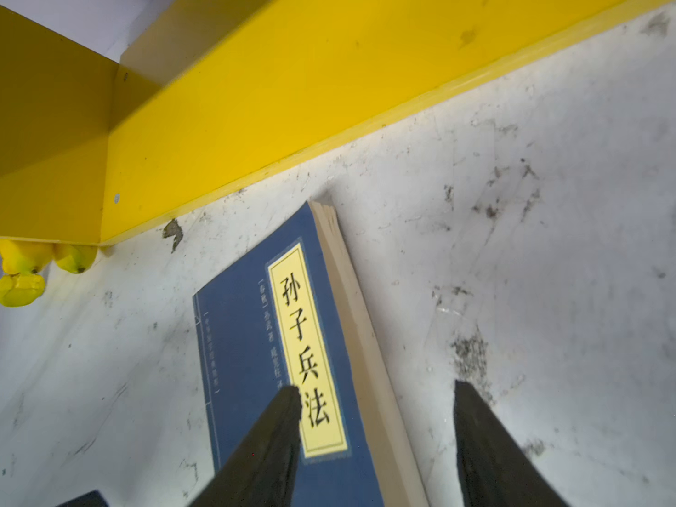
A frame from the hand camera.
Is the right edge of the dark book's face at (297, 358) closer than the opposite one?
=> yes
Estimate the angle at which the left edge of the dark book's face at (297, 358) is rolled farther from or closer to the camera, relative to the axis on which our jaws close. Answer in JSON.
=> {"direction": "farther", "degrees": 35}
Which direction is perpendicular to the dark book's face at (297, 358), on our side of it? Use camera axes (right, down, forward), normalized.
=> x=-0.66, y=-0.08, z=-0.75
